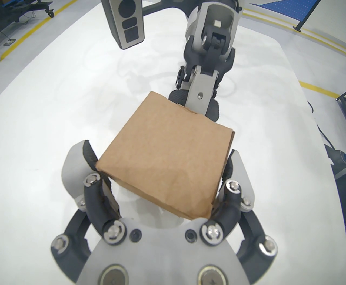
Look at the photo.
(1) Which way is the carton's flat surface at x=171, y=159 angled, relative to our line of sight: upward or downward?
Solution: Up.
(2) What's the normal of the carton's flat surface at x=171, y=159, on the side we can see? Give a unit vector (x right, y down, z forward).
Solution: x=0.21, y=-0.37, z=-0.90
